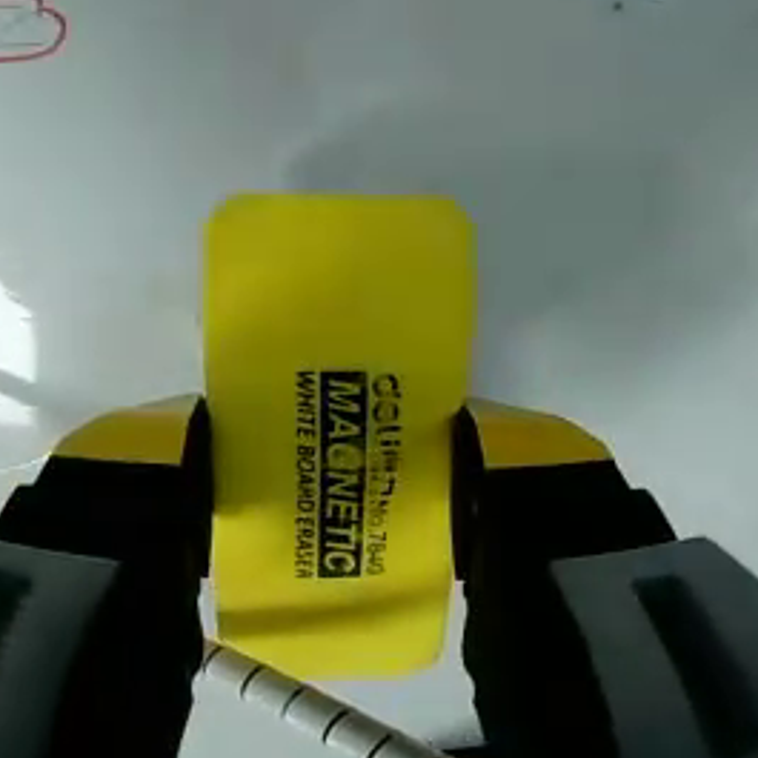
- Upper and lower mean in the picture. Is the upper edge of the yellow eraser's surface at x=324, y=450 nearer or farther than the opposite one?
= nearer
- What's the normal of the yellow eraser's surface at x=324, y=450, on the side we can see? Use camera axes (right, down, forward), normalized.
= x=0.09, y=0.28, z=-0.96
